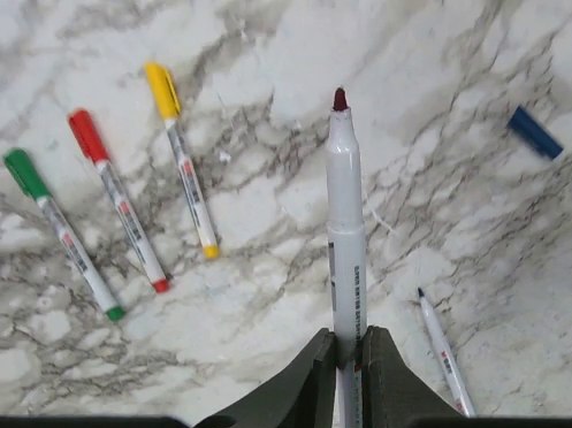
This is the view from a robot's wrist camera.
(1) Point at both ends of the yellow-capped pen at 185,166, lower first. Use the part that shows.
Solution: 213,258 and 153,61
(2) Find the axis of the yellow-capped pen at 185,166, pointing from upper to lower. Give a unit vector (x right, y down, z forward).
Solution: [0.28, 0.93, -0.22]
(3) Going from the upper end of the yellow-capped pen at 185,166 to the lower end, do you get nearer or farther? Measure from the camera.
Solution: nearer
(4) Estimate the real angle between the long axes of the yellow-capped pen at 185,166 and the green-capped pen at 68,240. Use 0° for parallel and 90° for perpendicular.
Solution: 17 degrees
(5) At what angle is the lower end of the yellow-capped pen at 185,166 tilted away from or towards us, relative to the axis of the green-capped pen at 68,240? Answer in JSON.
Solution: {"direction": "away", "degrees": 5}
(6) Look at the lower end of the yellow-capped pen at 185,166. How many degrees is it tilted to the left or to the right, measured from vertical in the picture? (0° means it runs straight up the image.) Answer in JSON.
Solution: {"direction": "right", "degrees": 17}
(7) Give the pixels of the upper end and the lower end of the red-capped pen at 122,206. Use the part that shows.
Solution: 75,110 and 164,291
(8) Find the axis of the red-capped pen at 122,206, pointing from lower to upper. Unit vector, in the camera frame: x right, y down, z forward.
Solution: [-0.43, -0.87, 0.24]
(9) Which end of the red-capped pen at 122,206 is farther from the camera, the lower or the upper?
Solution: upper
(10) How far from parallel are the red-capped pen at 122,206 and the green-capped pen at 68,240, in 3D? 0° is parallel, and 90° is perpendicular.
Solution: 8 degrees
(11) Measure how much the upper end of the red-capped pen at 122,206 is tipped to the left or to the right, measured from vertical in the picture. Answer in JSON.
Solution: {"direction": "left", "degrees": 26}
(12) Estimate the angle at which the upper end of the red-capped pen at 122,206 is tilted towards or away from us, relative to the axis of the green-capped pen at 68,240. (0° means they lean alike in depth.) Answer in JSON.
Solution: {"direction": "towards", "degrees": 4}
